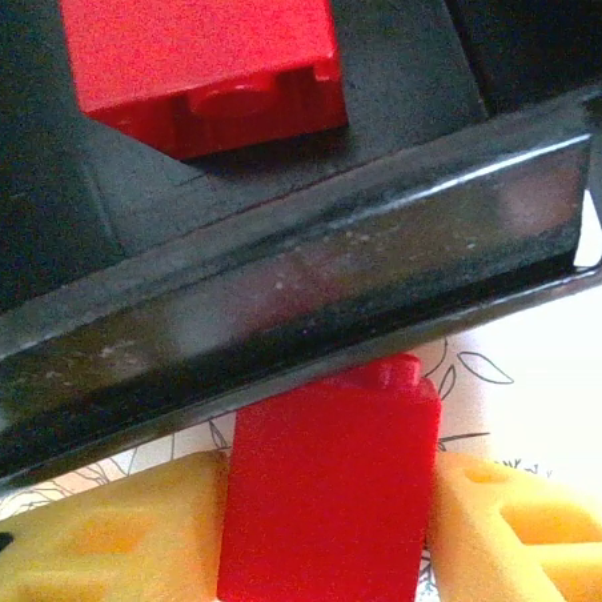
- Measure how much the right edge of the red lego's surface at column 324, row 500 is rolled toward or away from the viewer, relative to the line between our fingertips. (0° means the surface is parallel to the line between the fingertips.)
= 1 degree toward
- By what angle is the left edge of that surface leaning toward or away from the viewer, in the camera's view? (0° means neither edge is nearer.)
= 1 degree away
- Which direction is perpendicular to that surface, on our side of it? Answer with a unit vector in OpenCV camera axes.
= x=-0.07, y=0.04, z=-1.00
